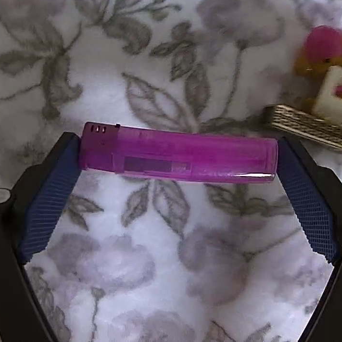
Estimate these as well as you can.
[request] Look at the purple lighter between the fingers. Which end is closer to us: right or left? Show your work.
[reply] Ends: left <79, 144>; right <278, 164>
Axis, right to left (right, down, forward): [-0.99, -0.10, -0.11]
Result: Left.
